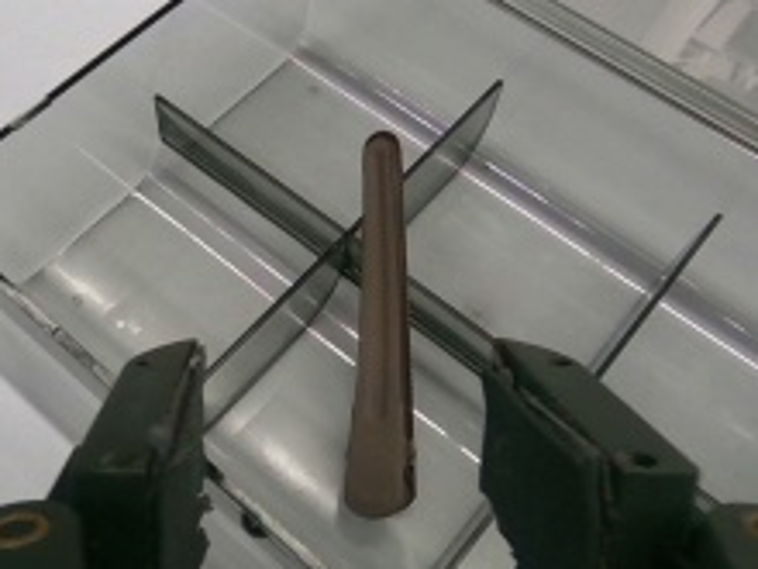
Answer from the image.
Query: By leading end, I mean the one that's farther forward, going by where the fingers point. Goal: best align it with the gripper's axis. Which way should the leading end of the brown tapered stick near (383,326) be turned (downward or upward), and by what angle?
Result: turn it 59° downward
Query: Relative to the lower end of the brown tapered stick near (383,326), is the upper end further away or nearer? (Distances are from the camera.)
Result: further away
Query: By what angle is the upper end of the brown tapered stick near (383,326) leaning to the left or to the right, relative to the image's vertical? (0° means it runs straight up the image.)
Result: 0°
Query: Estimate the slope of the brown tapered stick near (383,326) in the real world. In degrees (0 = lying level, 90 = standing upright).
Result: 11°
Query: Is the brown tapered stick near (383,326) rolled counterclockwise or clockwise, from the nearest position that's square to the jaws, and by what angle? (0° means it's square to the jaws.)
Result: 1° clockwise
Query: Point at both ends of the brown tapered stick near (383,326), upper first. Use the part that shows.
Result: (381,132) and (384,516)
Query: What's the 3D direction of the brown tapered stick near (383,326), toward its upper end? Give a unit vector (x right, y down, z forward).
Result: [-0.01, -0.95, 0.31]
